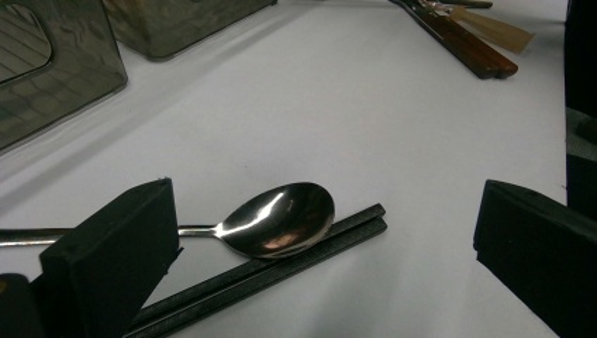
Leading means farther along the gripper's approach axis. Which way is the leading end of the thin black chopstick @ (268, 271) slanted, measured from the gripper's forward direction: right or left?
right
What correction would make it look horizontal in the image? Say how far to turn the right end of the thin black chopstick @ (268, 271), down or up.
turn it 24 degrees down
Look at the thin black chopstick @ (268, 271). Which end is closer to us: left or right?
left
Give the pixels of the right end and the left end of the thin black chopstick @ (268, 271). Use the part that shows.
(387, 217) and (125, 335)
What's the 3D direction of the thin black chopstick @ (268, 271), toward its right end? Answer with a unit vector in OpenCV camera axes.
(0.88, -0.29, 0.37)
